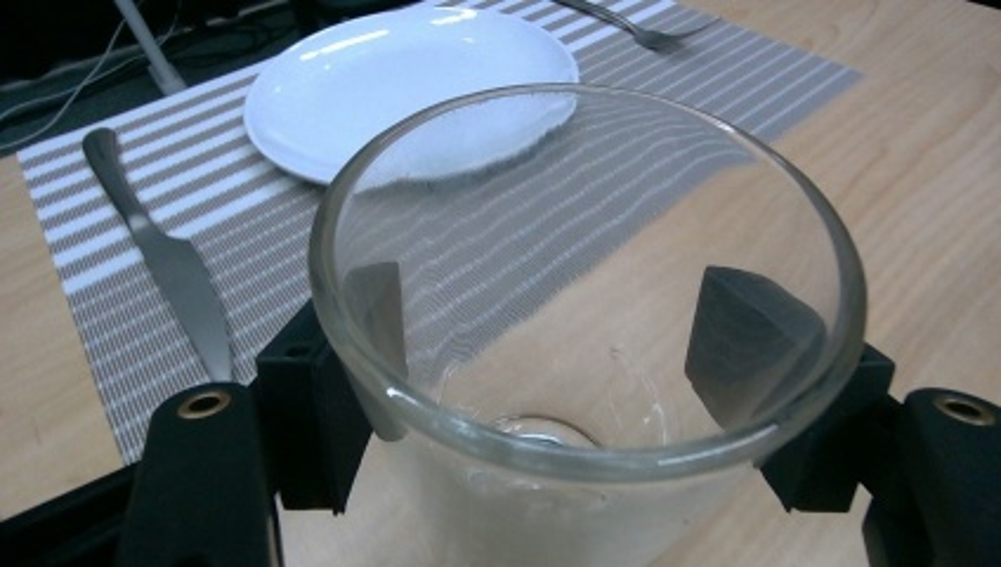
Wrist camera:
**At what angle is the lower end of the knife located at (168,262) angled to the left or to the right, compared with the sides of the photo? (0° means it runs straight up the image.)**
33 degrees right

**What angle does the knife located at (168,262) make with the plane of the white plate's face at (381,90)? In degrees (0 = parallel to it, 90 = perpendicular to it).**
2 degrees

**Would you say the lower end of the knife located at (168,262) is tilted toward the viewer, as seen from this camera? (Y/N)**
Y

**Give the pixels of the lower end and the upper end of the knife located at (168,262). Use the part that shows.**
(240,373) and (83,134)

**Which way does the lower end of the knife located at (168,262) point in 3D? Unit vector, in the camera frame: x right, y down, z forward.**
(0.67, 0.57, -0.47)

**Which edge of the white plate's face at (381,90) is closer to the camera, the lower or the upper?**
lower

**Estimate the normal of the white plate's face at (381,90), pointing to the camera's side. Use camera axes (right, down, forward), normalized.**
(-0.01, -0.59, -0.81)

